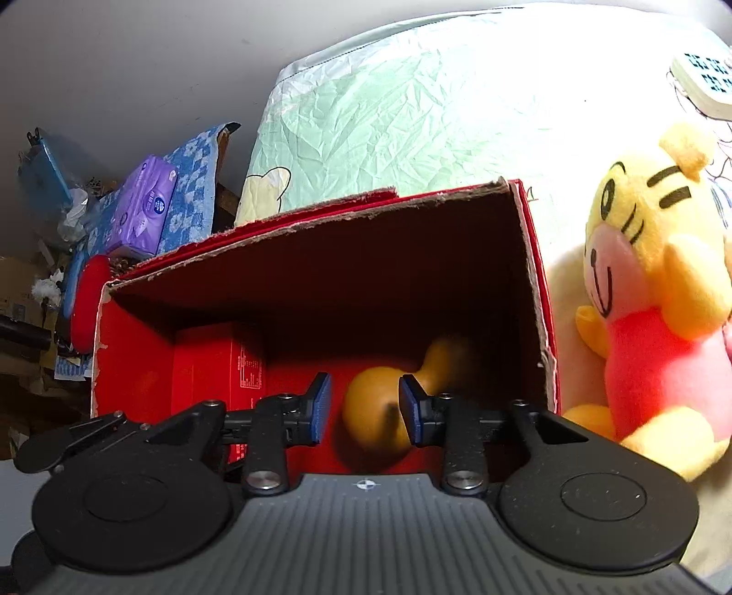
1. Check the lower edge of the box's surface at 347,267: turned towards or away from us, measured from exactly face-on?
Away.
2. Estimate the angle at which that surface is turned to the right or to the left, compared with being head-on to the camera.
Left by 3 degrees.
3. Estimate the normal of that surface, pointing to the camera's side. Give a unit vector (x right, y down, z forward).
x=0.00, y=0.93, z=-0.37
